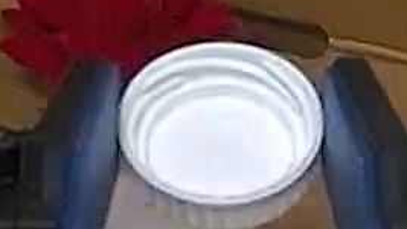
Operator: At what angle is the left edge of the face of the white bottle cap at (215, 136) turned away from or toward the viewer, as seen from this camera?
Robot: 2 degrees toward the viewer
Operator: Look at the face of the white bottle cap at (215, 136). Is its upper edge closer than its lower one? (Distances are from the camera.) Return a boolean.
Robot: False
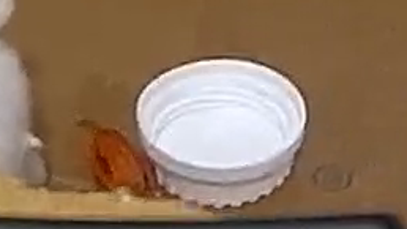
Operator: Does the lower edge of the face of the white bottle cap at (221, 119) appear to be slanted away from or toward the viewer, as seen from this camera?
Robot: Toward the viewer
